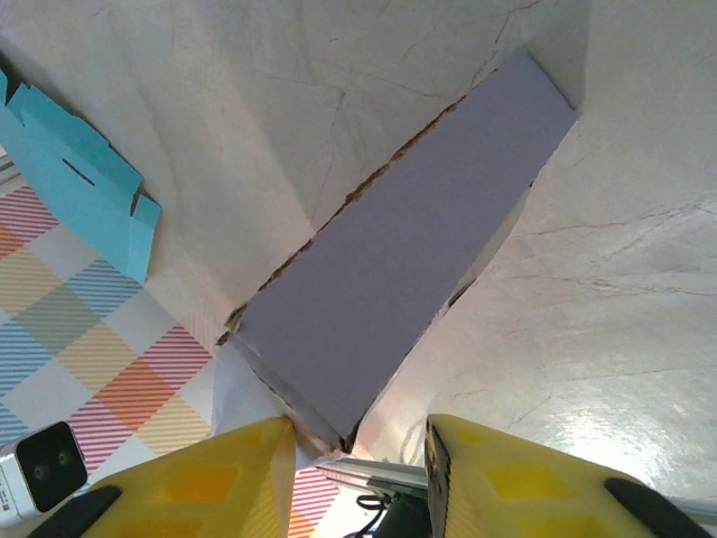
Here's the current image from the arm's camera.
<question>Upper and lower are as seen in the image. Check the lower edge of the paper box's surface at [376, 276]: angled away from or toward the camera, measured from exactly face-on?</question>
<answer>Toward the camera.</answer>
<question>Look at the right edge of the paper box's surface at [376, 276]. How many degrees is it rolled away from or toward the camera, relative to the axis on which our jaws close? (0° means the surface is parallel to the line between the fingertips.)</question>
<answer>Away from the camera by 19°.</answer>
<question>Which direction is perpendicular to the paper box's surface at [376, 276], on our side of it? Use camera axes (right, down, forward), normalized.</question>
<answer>x=0.32, y=-0.34, z=-0.88</answer>
